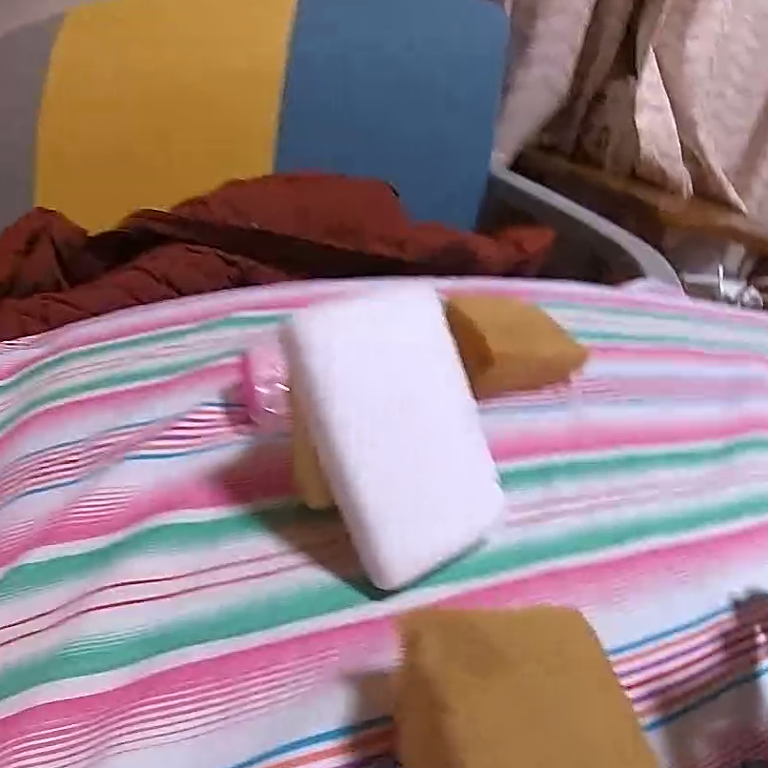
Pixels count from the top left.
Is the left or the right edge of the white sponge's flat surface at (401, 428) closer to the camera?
The left edge.
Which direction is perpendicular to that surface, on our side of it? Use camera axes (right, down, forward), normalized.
x=0.44, y=-0.22, z=-0.87
